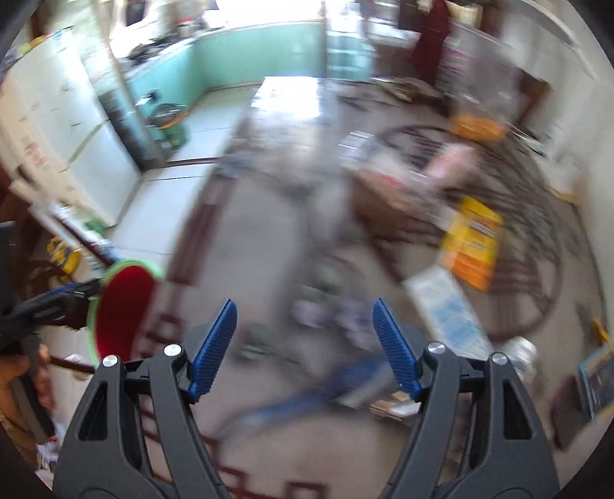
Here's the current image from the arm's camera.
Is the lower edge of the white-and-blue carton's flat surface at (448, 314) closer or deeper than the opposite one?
closer

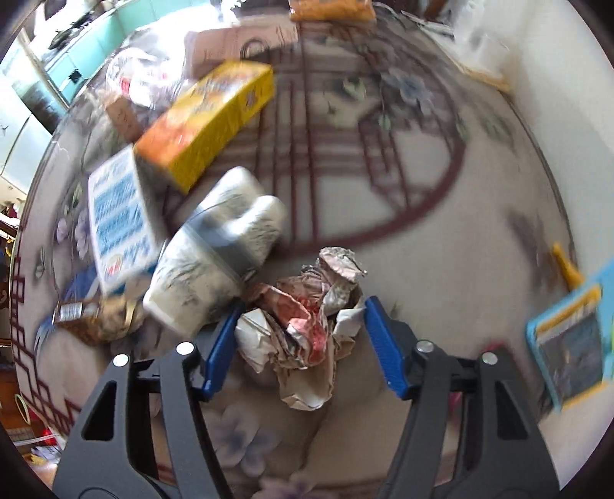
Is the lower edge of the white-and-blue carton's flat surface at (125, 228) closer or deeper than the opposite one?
closer

